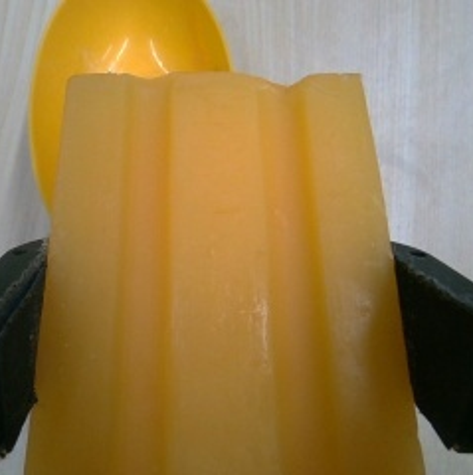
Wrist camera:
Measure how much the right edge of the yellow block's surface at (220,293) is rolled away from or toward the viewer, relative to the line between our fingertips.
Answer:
0 degrees.
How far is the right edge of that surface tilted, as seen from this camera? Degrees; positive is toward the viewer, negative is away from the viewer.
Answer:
-6
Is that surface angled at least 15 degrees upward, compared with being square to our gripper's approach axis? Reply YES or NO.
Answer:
YES
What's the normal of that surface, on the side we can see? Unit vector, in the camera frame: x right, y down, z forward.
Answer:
[0.13, -0.24, -0.96]
